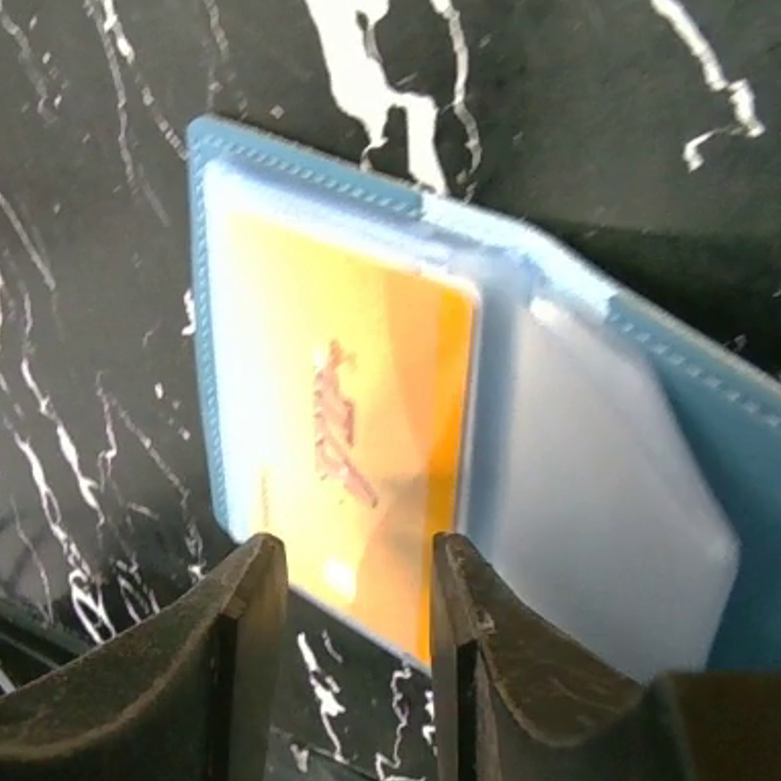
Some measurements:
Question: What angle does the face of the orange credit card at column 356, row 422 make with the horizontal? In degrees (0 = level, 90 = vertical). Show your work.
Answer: Normal (right, down, forward): x=-0.64, y=0.38, z=-0.67
Up: x=-0.65, y=0.38, z=-0.66
Result: 1 deg.

